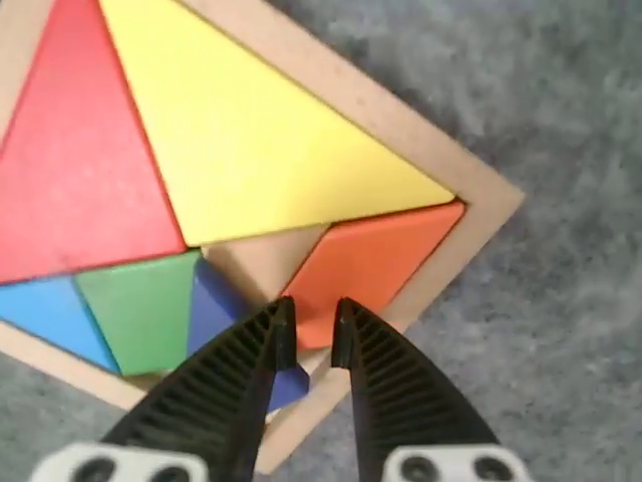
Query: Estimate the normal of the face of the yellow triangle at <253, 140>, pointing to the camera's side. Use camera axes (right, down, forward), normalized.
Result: (-0.03, 0.41, -0.91)
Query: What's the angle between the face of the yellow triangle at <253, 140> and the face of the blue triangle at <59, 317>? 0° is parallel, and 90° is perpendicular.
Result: 2 deg
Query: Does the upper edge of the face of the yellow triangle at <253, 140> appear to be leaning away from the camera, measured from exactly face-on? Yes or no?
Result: no
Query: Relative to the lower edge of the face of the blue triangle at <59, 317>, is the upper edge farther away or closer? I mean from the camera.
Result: closer
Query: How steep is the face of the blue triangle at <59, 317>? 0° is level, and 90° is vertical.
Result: 2 deg
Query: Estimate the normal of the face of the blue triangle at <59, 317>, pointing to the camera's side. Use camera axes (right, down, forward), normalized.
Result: (0.00, 0.42, -0.91)
